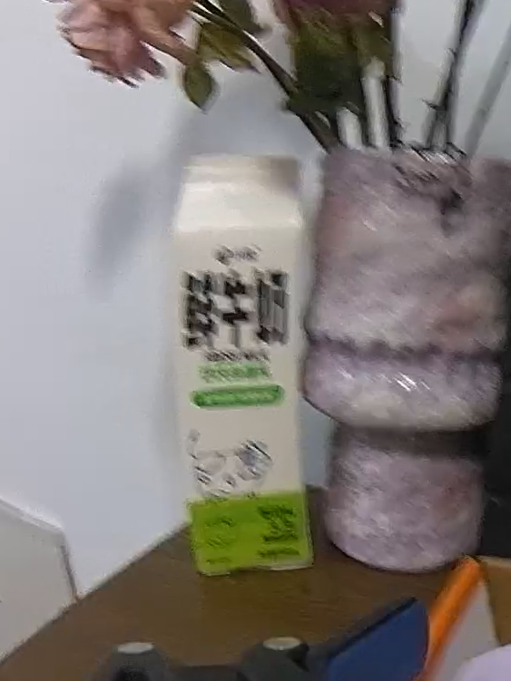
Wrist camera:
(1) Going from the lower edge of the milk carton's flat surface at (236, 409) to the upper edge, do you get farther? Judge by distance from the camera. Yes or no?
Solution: No.
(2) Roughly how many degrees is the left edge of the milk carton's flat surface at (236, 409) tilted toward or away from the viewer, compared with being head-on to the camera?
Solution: 1° away from the viewer.
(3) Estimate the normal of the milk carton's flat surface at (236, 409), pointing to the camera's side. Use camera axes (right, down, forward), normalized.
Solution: [0.01, 0.19, -0.98]
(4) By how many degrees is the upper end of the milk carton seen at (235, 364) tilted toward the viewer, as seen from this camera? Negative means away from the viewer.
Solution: 13
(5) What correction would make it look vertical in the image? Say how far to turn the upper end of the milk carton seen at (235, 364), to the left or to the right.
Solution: Turn it 1° to the right.
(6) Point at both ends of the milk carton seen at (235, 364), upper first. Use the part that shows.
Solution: (246, 156) and (250, 572)
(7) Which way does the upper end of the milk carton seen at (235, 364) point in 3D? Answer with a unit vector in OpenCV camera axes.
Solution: [-0.01, -0.99, -0.17]
